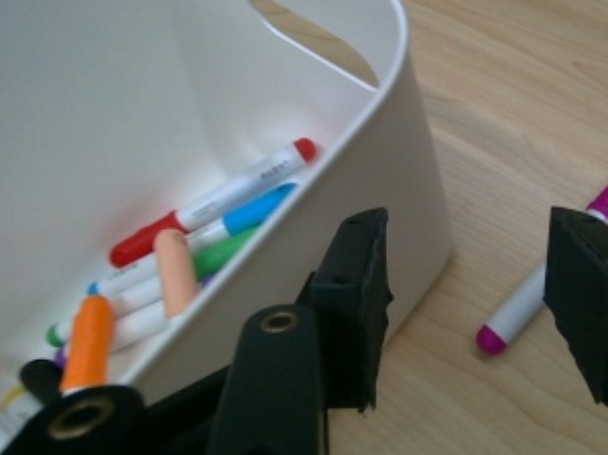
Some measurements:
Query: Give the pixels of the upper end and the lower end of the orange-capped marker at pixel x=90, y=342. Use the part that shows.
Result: x=99, y=295 and x=81, y=392
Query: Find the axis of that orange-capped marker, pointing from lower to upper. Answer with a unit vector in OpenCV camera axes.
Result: x=-0.08, y=-0.84, z=0.54
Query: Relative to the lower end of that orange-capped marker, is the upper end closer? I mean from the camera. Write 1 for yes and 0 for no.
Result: 0
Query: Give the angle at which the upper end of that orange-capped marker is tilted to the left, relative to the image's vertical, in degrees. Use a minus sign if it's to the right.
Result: -10
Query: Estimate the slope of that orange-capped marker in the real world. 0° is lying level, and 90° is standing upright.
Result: 5 deg
